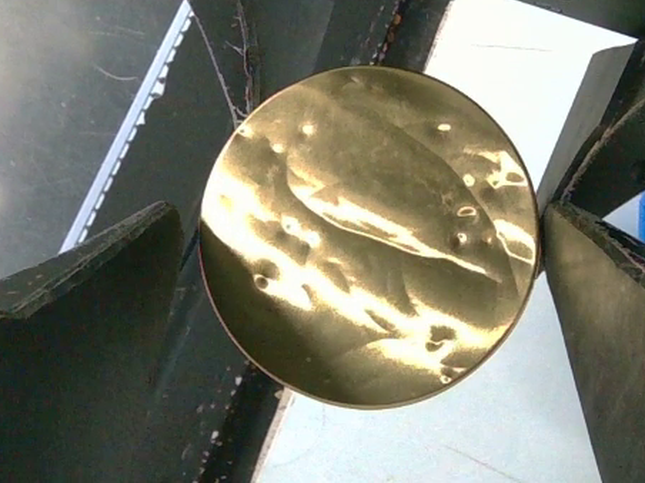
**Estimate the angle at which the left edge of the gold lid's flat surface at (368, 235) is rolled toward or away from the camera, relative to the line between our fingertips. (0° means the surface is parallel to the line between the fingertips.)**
6° away from the camera.

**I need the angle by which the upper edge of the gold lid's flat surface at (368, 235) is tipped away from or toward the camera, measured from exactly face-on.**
2° away from the camera.

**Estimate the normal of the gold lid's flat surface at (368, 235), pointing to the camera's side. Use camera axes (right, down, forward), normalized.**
x=-0.18, y=-0.03, z=-0.98

